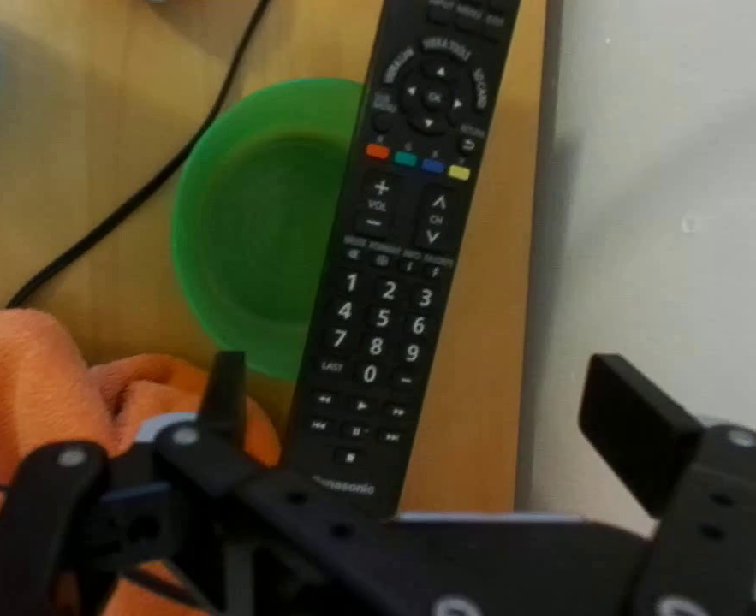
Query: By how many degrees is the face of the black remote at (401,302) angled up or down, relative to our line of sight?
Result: 7 degrees down
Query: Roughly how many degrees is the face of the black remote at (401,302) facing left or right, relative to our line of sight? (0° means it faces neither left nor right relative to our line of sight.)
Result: 22 degrees right
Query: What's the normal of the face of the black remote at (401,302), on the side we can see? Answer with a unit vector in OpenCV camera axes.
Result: [0.33, 0.12, -0.94]
